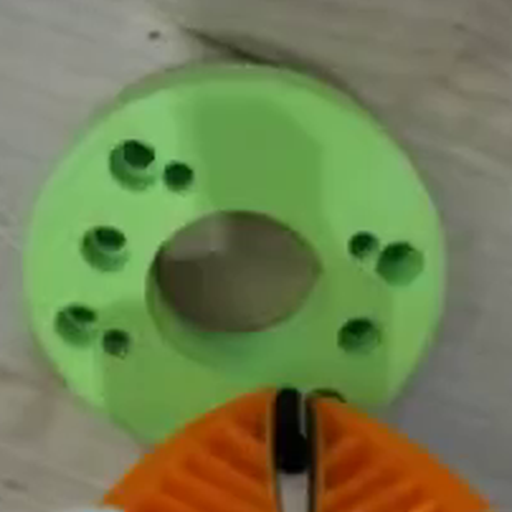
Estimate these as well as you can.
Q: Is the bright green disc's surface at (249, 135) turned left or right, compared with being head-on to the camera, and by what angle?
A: 1° right
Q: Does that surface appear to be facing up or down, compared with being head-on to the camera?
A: down
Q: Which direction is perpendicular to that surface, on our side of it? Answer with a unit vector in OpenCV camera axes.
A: (0.02, 0.40, -0.92)
